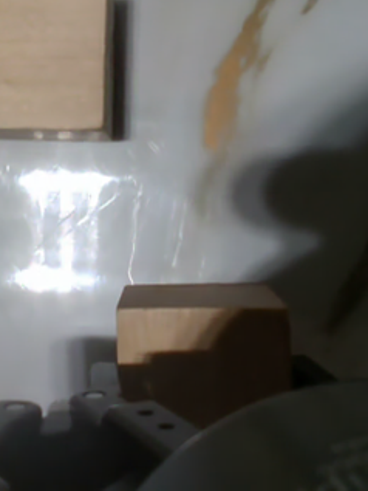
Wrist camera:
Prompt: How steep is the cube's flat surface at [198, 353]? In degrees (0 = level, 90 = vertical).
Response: 10°

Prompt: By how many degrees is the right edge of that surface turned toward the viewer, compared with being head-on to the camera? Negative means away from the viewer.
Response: -2

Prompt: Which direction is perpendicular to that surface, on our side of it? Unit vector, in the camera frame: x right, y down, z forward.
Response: x=0.02, y=-0.10, z=-1.00

